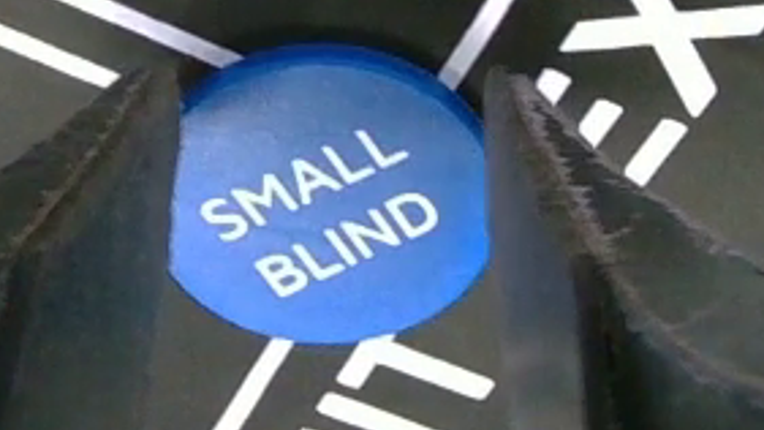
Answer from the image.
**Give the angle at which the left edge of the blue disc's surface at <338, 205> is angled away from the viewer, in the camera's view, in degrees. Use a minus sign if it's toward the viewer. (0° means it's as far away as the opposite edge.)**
2

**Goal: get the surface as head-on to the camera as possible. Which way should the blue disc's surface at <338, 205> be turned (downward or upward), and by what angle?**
Turn it up by 40°.

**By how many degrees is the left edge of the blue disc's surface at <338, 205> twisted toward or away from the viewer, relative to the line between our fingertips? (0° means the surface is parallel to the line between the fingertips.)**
0°.

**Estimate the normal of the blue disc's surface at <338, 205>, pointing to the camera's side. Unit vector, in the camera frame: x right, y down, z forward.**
(0.01, 0.64, -0.77)

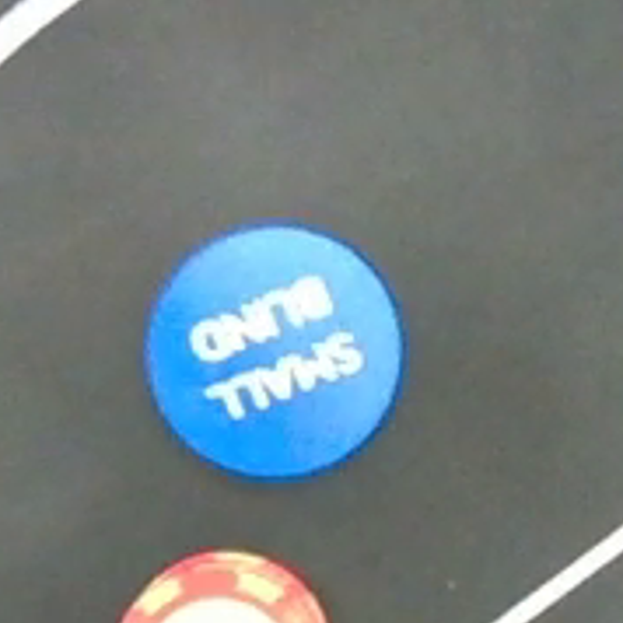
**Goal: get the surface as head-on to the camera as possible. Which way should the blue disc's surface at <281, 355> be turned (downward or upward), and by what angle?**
Turn it down by 14°.

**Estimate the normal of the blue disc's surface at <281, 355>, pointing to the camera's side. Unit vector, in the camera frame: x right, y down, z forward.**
(0.03, -0.26, -0.96)

